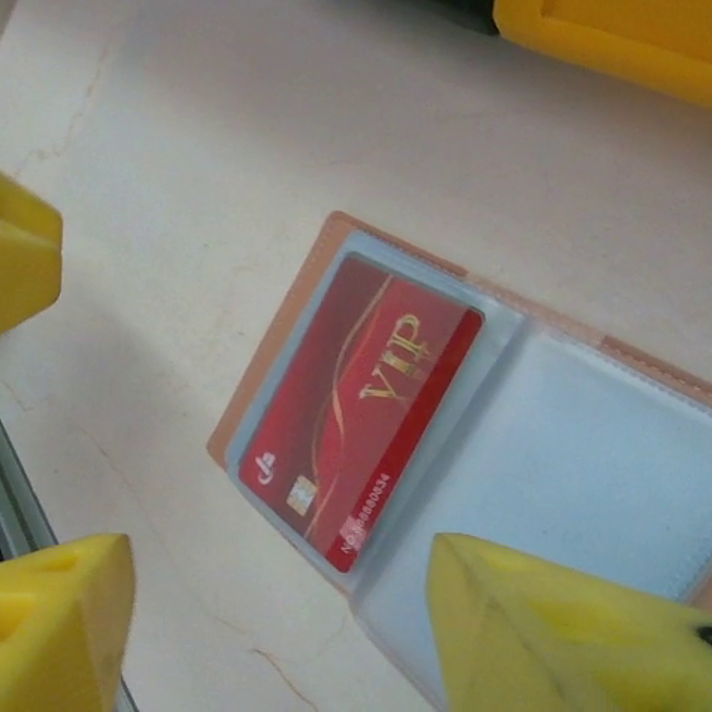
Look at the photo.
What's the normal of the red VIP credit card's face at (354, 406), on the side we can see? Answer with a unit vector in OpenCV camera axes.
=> x=-0.53, y=-0.19, z=-0.82
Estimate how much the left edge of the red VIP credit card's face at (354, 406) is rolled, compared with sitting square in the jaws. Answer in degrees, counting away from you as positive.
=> 40
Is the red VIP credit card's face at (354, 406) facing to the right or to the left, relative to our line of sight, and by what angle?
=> 33° left
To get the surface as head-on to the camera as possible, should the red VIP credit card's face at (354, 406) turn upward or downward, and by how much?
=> Turn it 8° down
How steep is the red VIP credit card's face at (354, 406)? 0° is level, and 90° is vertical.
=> 1°
